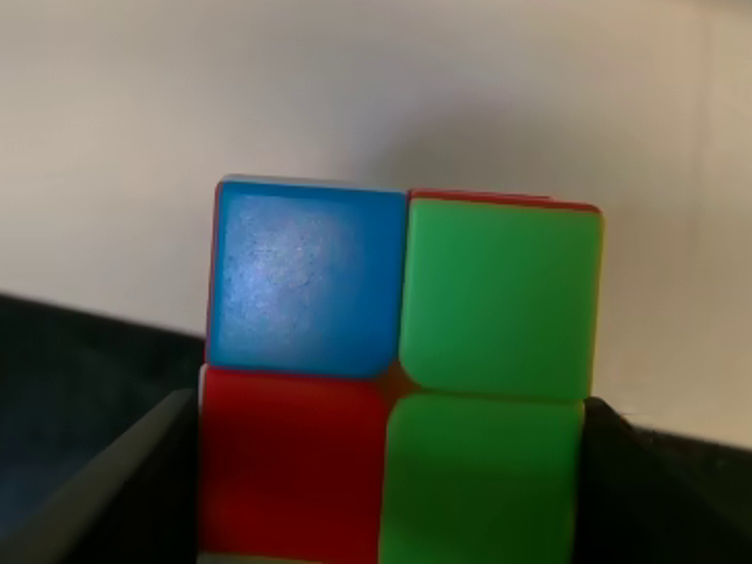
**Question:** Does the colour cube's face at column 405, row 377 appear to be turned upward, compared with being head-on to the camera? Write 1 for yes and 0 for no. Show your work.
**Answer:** Normal (right, down, forward): (-0.04, 0.10, -0.99)
Result: 0

